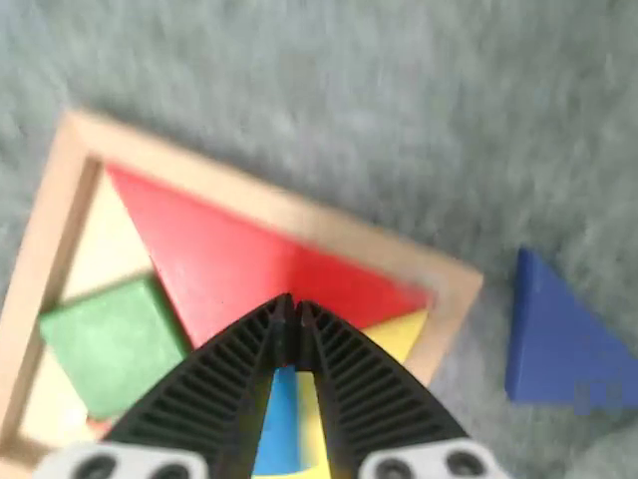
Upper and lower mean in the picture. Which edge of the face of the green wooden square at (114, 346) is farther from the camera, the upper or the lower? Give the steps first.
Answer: Normal (right, down, forward): [-0.03, 0.21, -0.98]
Result: Lower
